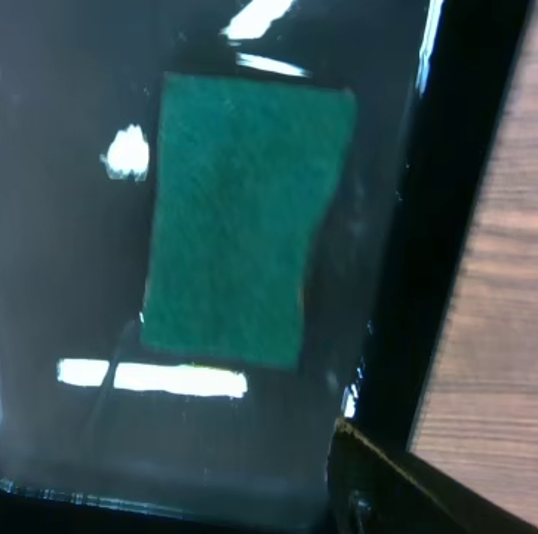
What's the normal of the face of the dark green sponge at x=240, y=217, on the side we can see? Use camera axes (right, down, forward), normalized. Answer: x=0.07, y=0.37, z=-0.93
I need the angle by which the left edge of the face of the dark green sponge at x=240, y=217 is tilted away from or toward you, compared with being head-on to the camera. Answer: toward by 1 degree
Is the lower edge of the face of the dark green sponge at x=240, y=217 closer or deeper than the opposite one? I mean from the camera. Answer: deeper
